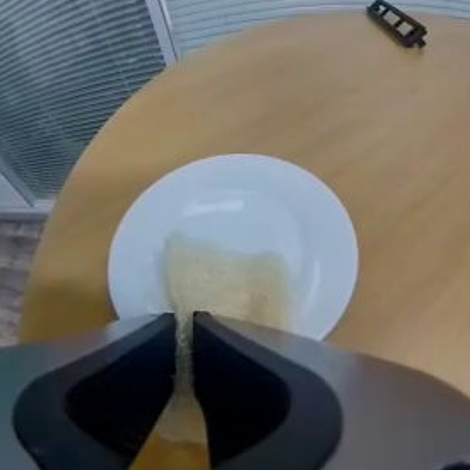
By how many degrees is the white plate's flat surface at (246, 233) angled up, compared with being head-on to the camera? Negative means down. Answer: 32
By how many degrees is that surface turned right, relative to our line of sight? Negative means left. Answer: -5
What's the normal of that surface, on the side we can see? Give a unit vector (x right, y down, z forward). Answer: x=-0.11, y=-0.53, z=-0.84
